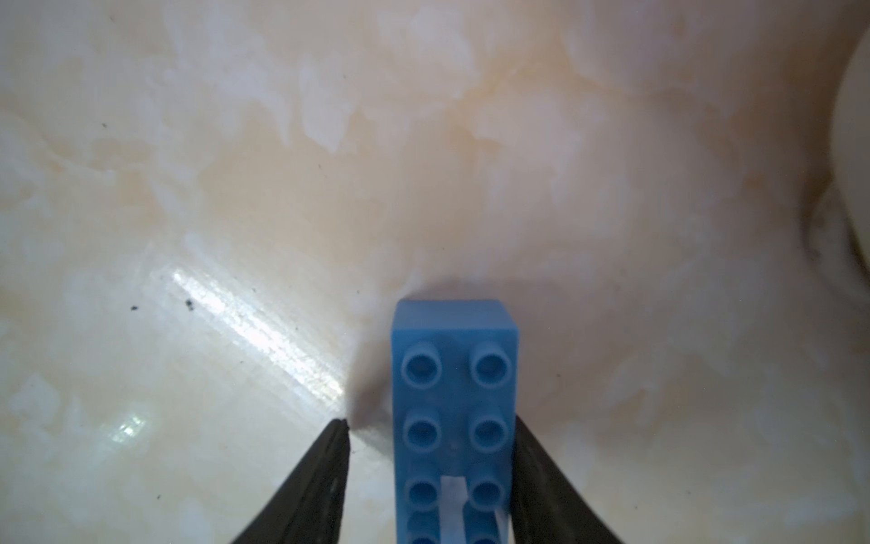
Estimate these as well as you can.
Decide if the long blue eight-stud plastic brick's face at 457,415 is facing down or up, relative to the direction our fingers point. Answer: up
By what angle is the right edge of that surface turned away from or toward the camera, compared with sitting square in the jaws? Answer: 0°
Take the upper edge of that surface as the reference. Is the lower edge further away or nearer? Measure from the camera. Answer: further away
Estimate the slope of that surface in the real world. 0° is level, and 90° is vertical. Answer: 1°
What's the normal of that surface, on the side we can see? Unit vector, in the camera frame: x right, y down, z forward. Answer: [0.02, 0.18, -0.98]
